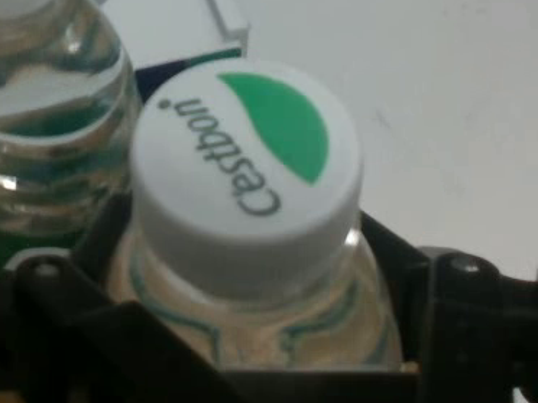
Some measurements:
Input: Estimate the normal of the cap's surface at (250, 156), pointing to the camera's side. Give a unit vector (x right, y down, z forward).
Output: (0.02, -0.58, -0.81)
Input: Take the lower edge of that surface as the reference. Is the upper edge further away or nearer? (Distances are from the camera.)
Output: further away
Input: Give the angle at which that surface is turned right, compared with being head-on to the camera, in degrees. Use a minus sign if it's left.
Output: 0
